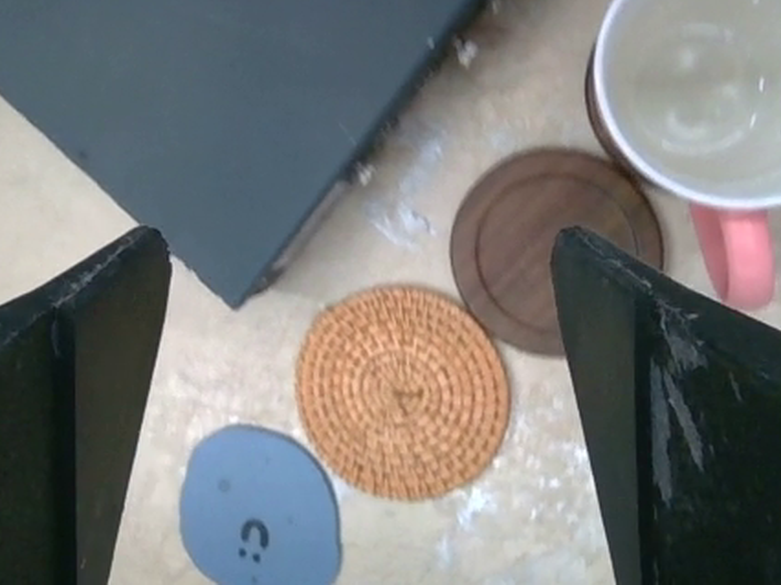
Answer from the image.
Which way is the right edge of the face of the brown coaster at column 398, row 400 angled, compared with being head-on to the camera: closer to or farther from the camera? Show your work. Normal (right, down, forward): [-0.24, 0.15, -0.96]
Result: Closer
